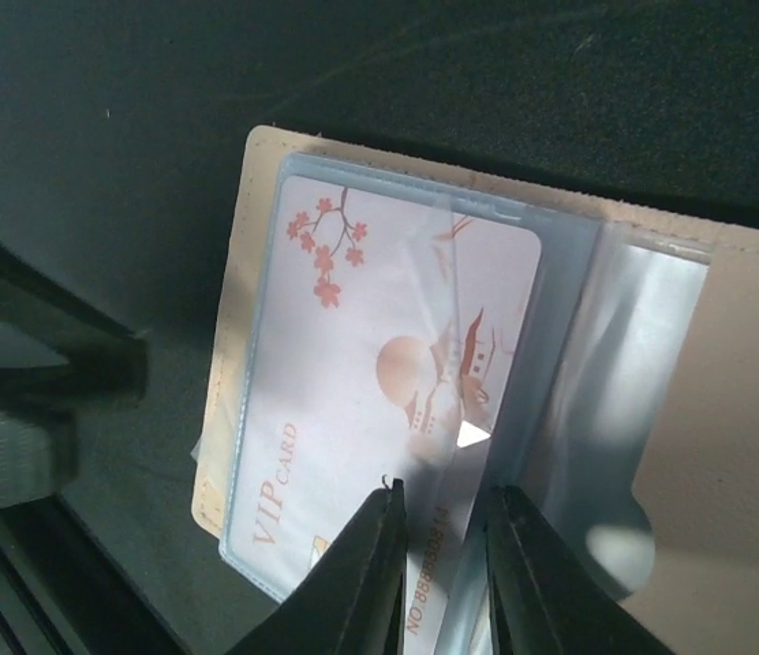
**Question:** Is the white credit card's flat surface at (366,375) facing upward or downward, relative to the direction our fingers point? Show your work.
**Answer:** Normal (right, down, forward): x=-0.56, y=0.10, z=-0.82
Fingers: x=0.11, y=-0.43, z=0.89
Result: Upward.

